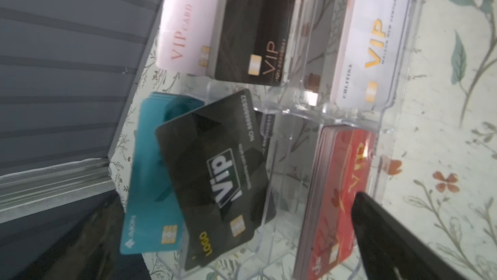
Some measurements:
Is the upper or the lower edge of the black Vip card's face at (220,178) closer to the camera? The upper edge
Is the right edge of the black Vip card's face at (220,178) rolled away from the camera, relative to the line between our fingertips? Yes
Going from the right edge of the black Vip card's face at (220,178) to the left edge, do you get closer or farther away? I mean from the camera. Closer
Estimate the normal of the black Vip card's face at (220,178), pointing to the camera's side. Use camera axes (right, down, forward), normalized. x=0.48, y=0.34, z=-0.81
